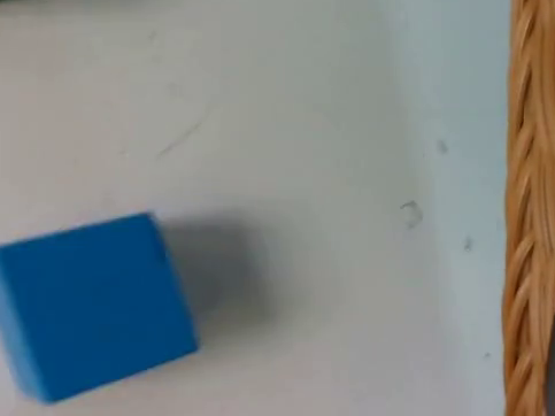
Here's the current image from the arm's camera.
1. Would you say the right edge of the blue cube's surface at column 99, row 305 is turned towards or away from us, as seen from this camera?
Away from us.
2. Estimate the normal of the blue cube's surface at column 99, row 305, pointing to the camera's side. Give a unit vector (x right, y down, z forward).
(0.44, -0.20, -0.87)
